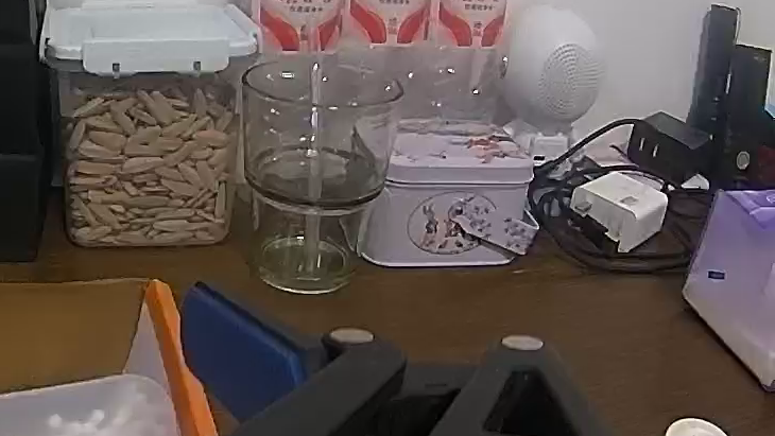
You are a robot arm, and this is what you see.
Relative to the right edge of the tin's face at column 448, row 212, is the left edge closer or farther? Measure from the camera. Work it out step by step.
Normal (right, down, forward): (0.25, 0.32, -0.91)
Result: Closer
